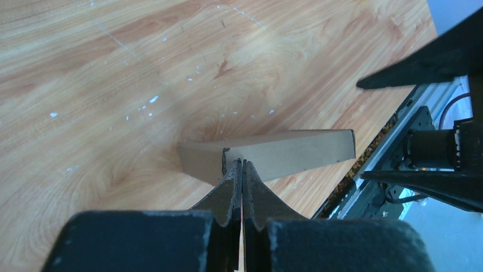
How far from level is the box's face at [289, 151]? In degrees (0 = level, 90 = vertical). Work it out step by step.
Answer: Normal (right, down, forward): x=0.52, y=-0.01, z=-0.85
Up: x=0.52, y=-0.04, z=-0.86
Result: 2°
